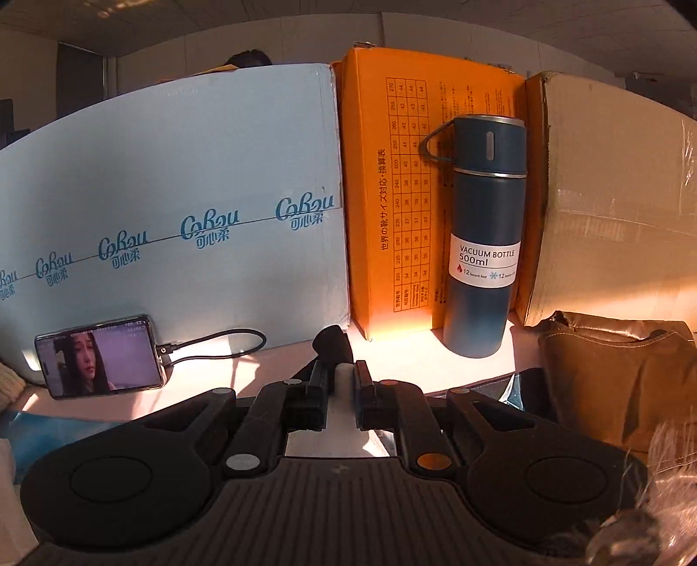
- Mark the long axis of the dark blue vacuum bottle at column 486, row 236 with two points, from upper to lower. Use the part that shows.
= column 492, row 115 and column 466, row 356
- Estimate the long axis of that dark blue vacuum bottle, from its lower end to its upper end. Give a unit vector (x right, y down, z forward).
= [-0.04, -0.90, -0.44]
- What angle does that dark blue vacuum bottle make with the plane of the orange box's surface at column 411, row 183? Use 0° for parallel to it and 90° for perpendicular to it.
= 3 degrees
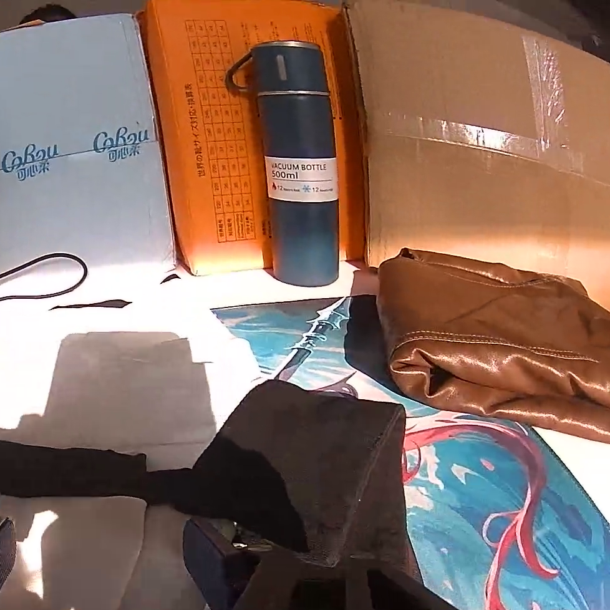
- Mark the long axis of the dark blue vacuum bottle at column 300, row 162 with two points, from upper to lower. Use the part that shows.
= column 283, row 41 and column 306, row 286
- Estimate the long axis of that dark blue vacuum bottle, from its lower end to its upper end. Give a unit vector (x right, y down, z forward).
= [0.03, -0.92, -0.39]
